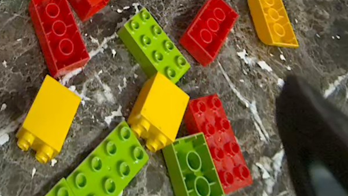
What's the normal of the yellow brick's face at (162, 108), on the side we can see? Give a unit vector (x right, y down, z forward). [0.47, -0.29, -0.83]
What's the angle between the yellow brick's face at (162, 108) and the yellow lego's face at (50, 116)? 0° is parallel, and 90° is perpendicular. 1°
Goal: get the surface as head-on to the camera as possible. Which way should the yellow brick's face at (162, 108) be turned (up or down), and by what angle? turn it down by 17°
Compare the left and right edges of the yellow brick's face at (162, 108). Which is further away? right
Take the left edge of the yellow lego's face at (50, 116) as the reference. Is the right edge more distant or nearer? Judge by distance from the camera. more distant
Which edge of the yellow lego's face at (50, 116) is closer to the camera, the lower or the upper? lower
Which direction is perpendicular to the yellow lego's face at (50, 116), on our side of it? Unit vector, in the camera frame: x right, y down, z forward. [0.46, -0.28, -0.84]
